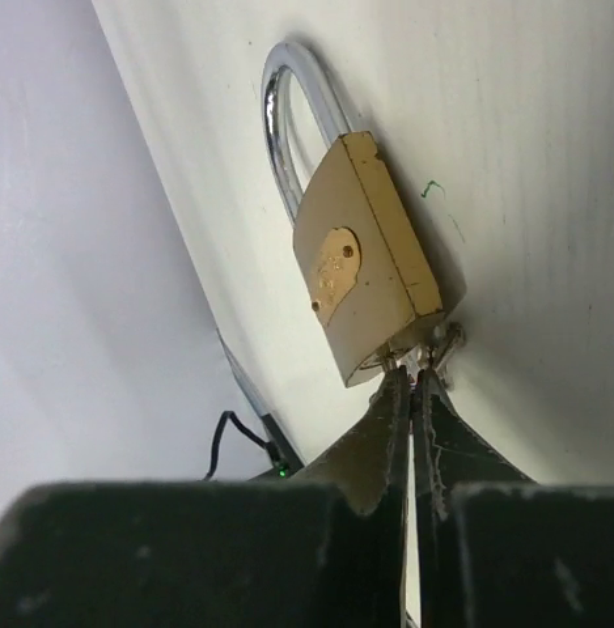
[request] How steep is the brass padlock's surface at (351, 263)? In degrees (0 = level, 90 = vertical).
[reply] 16 degrees
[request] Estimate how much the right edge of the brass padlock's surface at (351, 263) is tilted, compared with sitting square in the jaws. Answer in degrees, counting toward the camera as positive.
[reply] 52
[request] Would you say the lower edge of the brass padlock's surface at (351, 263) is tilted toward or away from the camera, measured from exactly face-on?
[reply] Away
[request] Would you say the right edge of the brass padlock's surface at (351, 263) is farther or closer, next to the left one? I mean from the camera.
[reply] Closer
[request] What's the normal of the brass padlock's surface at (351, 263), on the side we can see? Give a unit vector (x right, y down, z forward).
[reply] x=-0.89, y=0.18, z=-0.42
